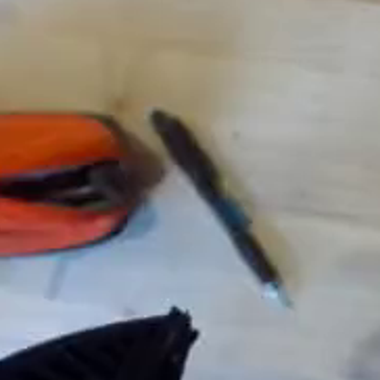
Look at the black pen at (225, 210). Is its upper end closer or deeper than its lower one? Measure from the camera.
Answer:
Deeper.
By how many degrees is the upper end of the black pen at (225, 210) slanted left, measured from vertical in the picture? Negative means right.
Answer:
33
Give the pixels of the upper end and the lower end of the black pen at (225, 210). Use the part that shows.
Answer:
(159, 109) and (288, 307)
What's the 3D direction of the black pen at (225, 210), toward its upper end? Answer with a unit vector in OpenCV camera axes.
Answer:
[-0.50, -0.80, 0.33]
